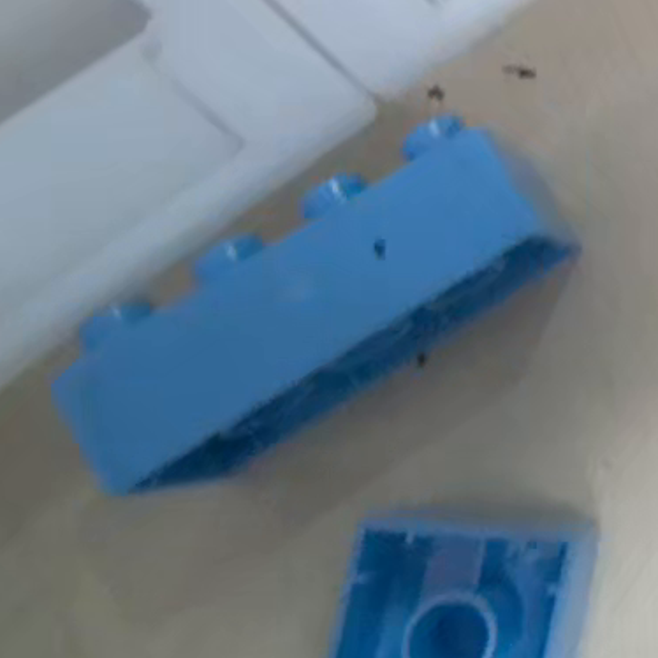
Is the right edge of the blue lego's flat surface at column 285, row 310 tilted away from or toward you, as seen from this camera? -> Toward
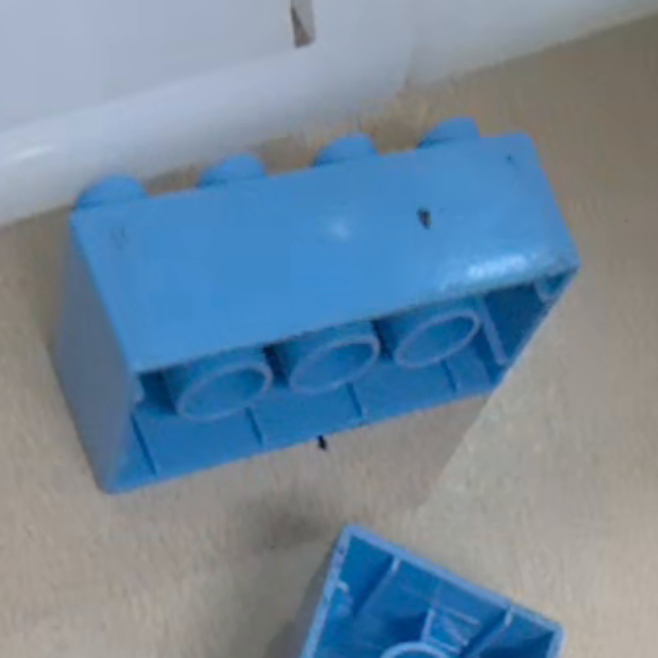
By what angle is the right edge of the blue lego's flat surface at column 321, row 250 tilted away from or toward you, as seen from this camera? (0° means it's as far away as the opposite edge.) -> Away by 18°
